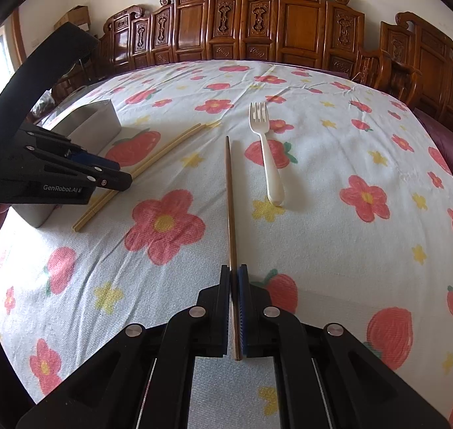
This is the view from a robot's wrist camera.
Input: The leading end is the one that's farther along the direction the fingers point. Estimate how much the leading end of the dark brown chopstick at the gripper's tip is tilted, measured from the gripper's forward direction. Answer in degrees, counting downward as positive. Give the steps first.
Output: Ends: upper [227, 136]; lower [238, 360]
Axis, lower to upper (right, down, forward): (-0.02, -0.79, 0.61)
Fingers: (0.03, -0.22, 0.98)
Result: -40
